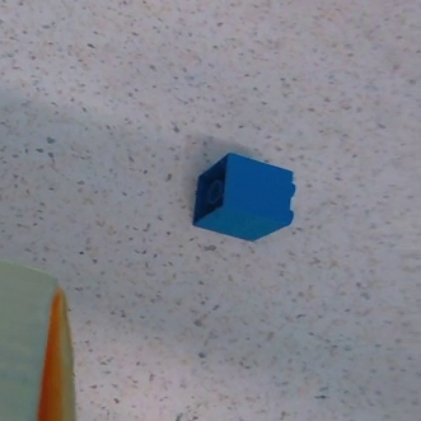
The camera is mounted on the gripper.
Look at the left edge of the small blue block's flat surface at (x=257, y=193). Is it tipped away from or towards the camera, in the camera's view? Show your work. Normal (right, down, forward): [0.49, -0.29, -0.82]
Result: Towards.
